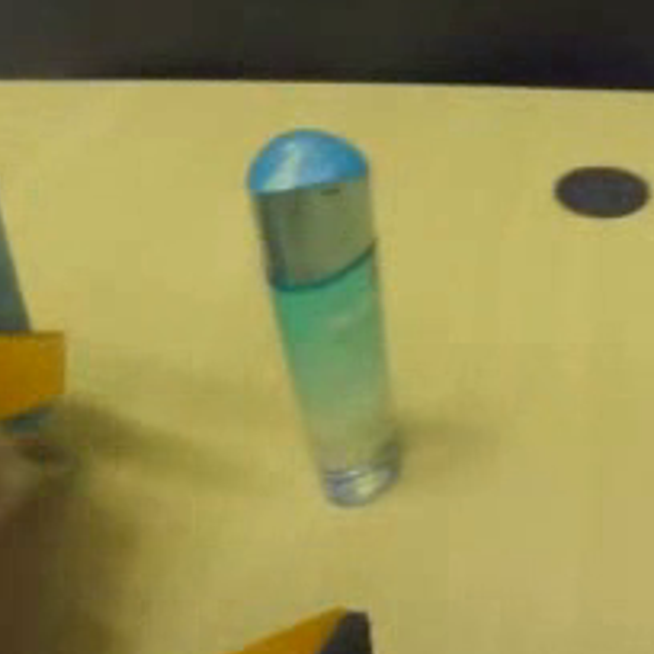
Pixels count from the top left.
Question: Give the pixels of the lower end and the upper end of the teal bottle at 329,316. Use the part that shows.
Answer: 368,502 and 300,129

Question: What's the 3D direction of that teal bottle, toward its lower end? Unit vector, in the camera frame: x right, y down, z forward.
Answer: [0.12, 0.75, 0.65]

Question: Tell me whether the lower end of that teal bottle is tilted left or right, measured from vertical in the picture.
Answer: right

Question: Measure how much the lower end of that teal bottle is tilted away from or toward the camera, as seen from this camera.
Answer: 42 degrees away

